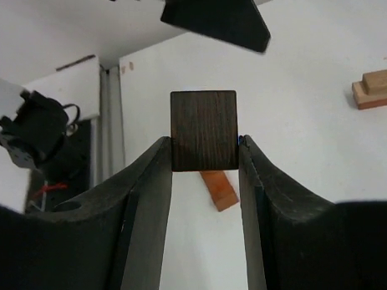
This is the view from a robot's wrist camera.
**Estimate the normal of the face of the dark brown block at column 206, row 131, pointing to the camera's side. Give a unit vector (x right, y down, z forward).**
(-0.10, 0.01, -0.99)

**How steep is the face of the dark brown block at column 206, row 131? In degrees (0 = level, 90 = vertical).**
38 deg

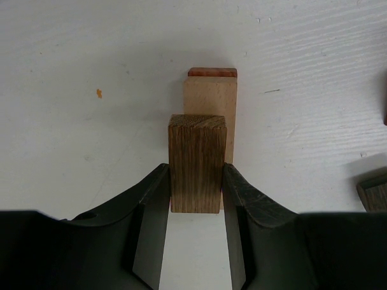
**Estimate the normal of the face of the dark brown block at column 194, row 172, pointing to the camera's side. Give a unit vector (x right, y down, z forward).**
(-0.06, 0.44, -0.90)

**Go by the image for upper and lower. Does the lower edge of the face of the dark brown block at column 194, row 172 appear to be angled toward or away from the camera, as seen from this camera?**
away from the camera

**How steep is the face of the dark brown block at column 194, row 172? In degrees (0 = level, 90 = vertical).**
4 deg

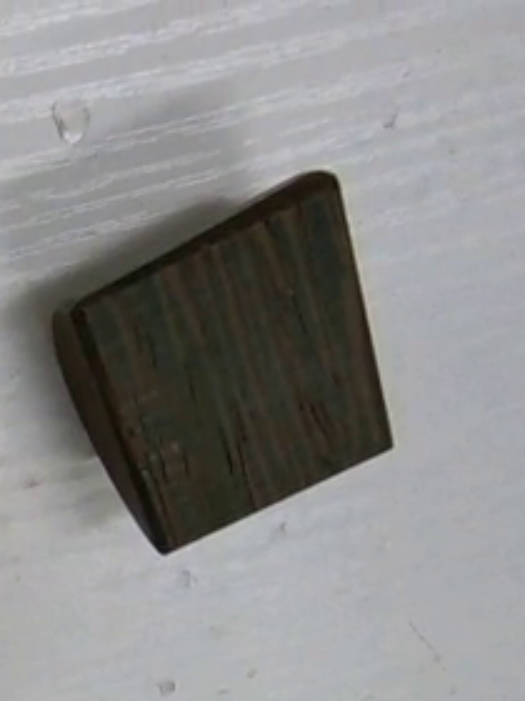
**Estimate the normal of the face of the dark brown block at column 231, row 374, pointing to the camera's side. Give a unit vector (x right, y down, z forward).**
(0.45, 0.31, -0.84)

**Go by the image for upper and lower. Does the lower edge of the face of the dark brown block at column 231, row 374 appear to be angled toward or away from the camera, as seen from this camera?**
away from the camera

